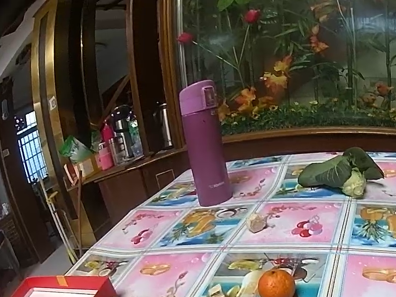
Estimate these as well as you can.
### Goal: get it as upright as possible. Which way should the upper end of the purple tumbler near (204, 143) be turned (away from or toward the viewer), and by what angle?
turn it 3 degrees away from the viewer

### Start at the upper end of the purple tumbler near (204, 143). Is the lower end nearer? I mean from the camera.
no

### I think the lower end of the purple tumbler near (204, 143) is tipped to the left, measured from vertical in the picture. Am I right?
no

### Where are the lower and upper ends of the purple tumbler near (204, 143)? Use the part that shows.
(216, 204) and (196, 82)

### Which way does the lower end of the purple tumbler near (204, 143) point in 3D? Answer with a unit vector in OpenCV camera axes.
(0.22, 0.96, 0.18)

